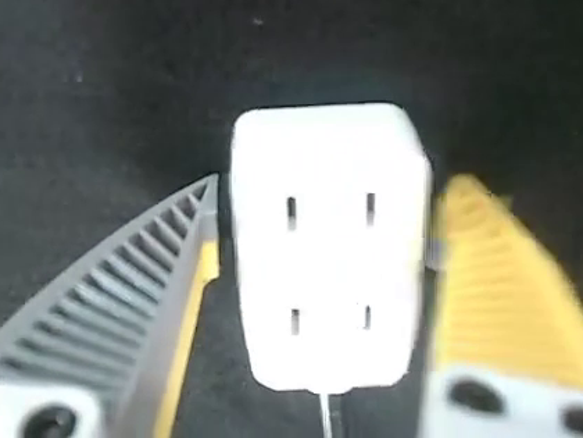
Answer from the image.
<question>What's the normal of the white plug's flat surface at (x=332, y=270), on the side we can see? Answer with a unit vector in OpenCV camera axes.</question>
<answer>x=0.08, y=0.57, z=-0.82</answer>
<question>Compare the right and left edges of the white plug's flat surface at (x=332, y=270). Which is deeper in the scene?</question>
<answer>right</answer>
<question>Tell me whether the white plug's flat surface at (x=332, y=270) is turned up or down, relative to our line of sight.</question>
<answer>down</answer>
